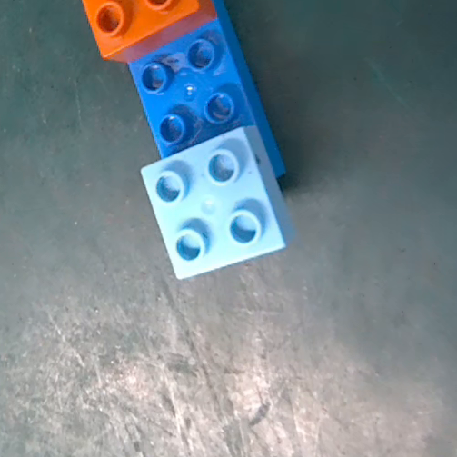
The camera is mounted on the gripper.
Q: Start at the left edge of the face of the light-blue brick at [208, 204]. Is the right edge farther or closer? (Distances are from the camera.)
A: closer
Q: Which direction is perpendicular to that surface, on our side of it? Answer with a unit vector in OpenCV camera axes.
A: x=-0.18, y=0.11, z=-0.98
